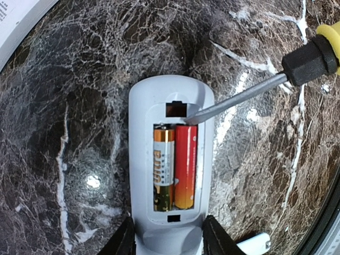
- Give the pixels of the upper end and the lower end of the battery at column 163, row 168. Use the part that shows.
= column 163, row 125 and column 163, row 211
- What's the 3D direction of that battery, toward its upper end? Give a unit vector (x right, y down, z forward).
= [0.01, -1.00, -0.08]
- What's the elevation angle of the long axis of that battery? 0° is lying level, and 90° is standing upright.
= 1°
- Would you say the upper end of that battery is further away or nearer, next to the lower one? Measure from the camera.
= nearer
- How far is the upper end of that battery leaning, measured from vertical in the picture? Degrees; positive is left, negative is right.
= 0
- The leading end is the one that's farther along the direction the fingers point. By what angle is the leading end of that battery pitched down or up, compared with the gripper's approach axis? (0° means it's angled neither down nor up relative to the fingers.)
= 71° up
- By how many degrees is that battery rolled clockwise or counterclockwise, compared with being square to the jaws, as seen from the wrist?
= 2° clockwise
